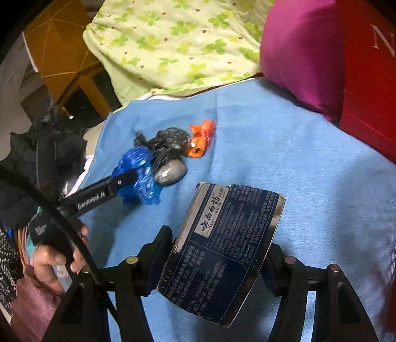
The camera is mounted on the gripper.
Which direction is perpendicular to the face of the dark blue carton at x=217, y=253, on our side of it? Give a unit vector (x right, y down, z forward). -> x=-0.33, y=-0.45, z=-0.83
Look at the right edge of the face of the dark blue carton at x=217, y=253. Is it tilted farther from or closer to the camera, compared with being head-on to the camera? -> Closer to the camera
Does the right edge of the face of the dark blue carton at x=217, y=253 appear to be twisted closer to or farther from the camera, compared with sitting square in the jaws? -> Closer to the camera
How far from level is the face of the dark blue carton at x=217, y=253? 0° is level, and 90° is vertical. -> 15°
